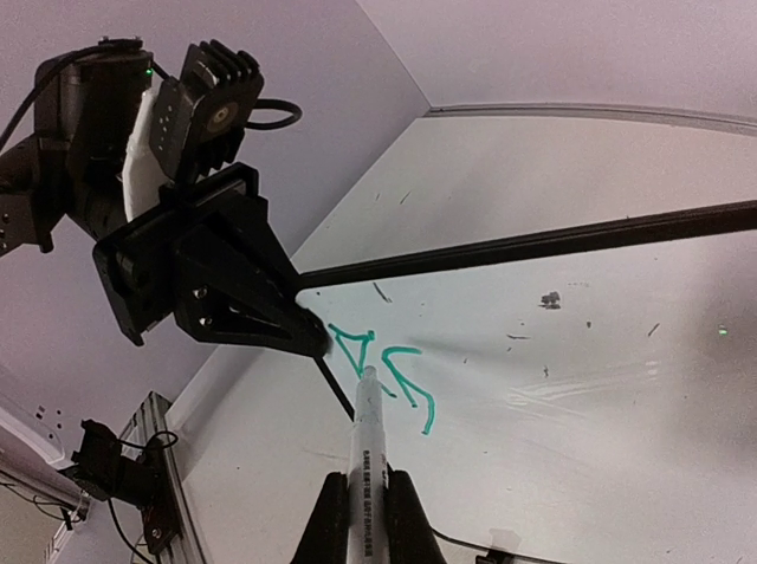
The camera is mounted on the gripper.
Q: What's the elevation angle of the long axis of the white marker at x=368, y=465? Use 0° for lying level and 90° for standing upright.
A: 21 degrees
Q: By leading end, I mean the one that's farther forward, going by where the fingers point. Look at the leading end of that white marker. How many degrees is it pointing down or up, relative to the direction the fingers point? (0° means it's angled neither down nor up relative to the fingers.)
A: down by 7 degrees
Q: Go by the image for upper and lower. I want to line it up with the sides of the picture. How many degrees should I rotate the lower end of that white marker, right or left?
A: turn it right by 1 degree
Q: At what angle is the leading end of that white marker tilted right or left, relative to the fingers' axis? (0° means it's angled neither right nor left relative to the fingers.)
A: right by 1 degree
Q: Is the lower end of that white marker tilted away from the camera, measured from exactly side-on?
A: no
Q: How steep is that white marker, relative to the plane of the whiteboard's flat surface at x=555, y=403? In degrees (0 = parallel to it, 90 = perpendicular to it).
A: 55 degrees
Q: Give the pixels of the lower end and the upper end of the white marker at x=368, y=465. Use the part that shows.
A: x=365, y=563 and x=370, y=367
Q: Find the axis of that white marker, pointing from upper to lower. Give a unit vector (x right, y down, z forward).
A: x=0.01, y=0.33, z=-0.94
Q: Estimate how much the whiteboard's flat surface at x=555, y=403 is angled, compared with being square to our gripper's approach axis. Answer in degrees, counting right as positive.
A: -31
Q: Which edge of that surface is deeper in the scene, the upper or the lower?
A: the lower edge
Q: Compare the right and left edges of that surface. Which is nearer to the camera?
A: the right edge
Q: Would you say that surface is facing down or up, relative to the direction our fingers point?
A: down
